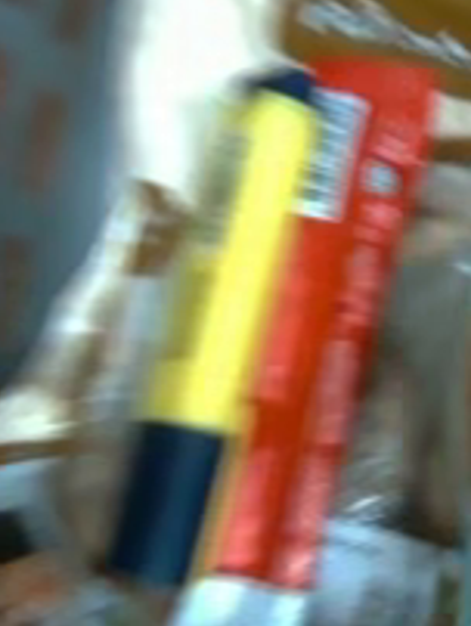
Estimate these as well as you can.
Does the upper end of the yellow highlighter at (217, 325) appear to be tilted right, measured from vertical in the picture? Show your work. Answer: Ends: upper (292, 69); lower (143, 584)
Result: yep
